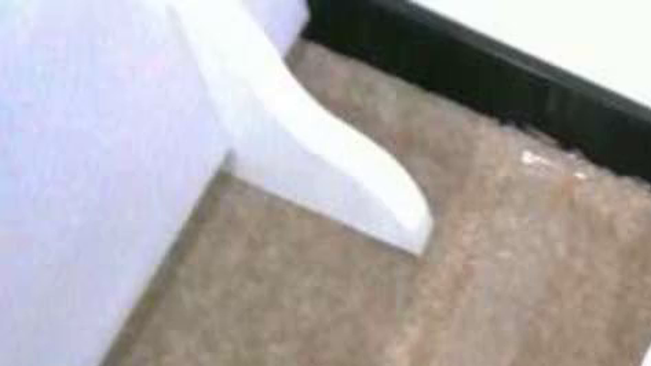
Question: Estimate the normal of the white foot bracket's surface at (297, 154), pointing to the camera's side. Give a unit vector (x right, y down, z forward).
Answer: x=-0.50, y=0.65, z=-0.57

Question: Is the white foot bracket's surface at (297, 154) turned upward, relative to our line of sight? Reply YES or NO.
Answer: NO

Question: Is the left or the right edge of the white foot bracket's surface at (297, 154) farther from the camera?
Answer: left

